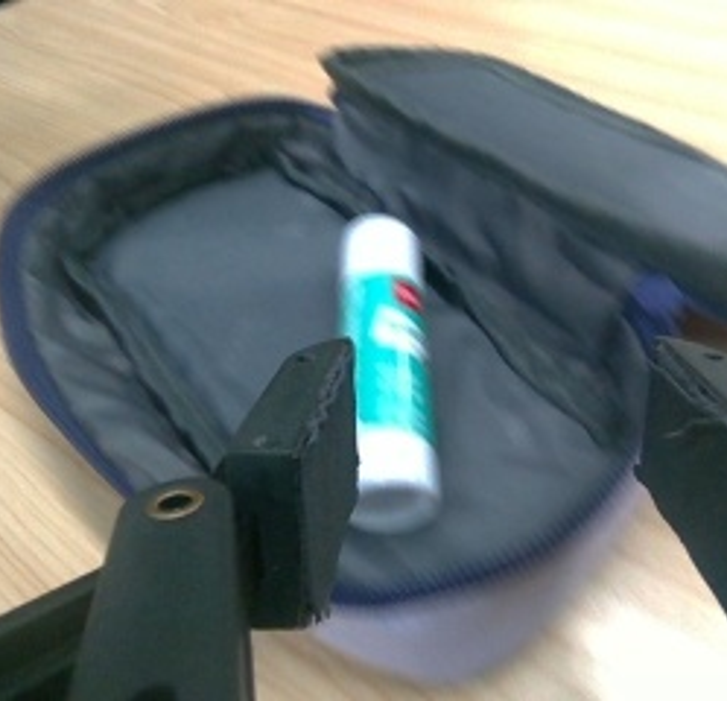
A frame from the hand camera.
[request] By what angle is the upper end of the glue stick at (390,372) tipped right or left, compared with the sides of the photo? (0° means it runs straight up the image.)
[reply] 7 deg left
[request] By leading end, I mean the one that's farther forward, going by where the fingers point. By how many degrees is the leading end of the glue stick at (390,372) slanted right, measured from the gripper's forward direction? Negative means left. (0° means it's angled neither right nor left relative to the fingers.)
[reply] -10
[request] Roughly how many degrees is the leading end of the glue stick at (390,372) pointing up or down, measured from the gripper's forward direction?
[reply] 33 deg up
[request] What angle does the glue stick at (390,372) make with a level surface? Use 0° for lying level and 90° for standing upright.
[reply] 2 deg
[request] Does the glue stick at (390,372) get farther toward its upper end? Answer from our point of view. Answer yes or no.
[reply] yes
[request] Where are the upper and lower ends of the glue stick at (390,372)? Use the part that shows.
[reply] (371,214) and (408,531)
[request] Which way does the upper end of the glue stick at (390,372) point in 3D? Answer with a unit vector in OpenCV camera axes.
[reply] [-0.07, -0.77, 0.63]
